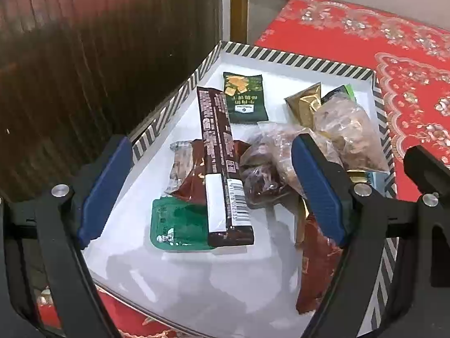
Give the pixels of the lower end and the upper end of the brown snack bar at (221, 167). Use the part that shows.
(232, 247) and (210, 85)
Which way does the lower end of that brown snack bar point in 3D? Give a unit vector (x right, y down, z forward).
[0.12, 0.81, -0.57]
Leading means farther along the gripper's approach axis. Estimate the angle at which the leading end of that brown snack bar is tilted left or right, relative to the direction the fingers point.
Left by 5°
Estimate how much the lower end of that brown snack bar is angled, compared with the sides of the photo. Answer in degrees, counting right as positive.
8
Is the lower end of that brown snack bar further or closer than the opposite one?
Closer
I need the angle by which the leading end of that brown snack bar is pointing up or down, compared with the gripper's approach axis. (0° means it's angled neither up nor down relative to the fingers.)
Up by 17°
